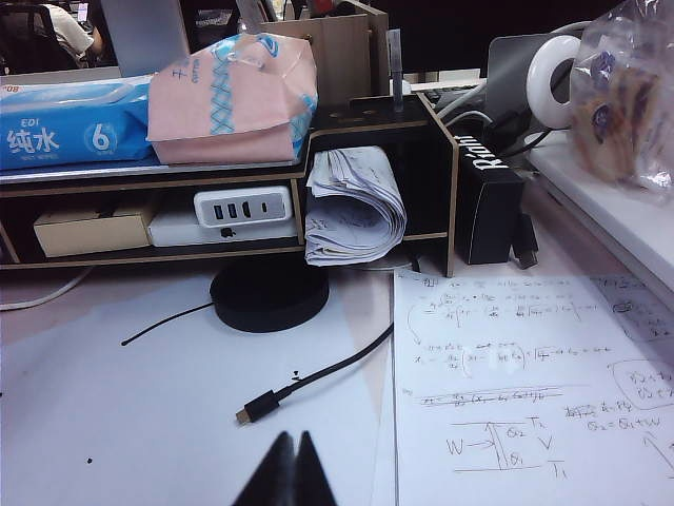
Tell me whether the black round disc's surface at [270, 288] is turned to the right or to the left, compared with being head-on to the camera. Left
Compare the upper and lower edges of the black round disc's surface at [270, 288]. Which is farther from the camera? Upper
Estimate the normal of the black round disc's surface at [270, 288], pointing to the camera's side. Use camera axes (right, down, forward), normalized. x=-0.08, y=-0.86, z=-0.51
